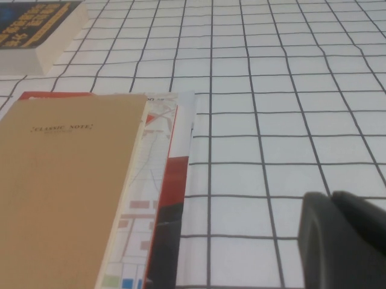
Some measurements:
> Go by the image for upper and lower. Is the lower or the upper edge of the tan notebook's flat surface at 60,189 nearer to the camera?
lower
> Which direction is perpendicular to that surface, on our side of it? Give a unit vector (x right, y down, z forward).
[-0.05, -0.76, -0.65]
